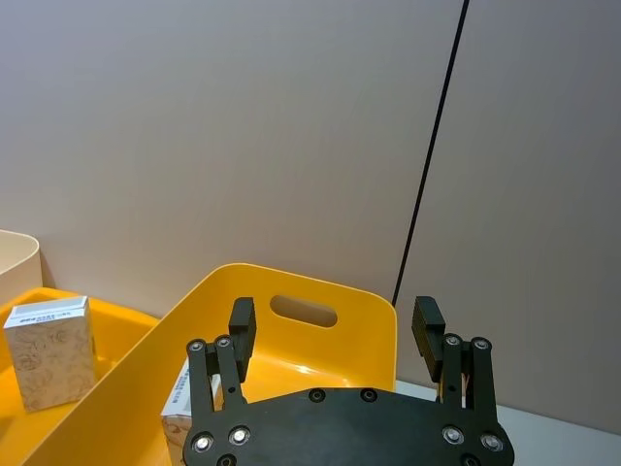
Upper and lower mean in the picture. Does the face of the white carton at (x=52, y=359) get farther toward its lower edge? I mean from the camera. yes
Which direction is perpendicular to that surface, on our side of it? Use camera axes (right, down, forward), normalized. x=0.43, y=0.39, z=-0.82
